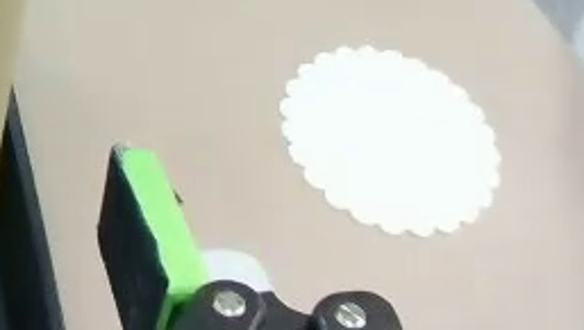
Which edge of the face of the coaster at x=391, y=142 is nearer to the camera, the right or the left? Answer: Left
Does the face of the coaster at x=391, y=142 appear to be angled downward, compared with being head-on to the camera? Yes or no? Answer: No
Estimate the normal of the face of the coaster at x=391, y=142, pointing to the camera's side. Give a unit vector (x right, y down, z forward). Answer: x=0.30, y=-0.64, z=-0.71
